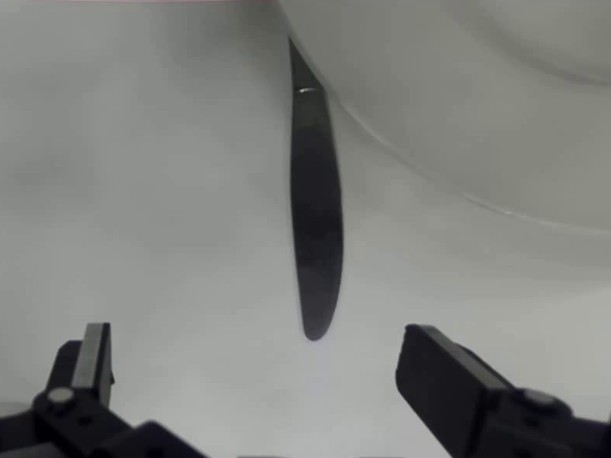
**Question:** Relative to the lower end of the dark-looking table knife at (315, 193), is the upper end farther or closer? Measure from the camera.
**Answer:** closer

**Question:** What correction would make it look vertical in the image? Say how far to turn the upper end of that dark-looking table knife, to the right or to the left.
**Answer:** turn it right by 3°

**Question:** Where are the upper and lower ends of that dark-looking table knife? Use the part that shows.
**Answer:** (306, 35) and (323, 340)

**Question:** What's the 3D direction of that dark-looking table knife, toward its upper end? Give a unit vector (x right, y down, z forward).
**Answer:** x=-0.07, y=-0.96, z=-0.27

